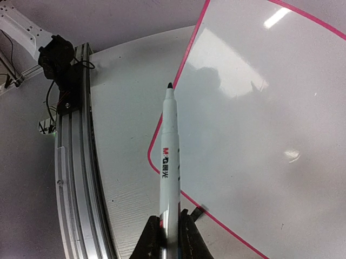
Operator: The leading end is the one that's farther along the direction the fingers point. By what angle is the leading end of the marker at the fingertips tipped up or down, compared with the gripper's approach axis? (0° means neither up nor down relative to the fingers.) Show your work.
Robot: Ends: upper (170,83); lower (170,258)
Axis, lower to upper (right, down, forward): x=-0.01, y=-0.92, z=0.40
Fingers: x=-0.02, y=-0.44, z=0.90
Result: 40° up
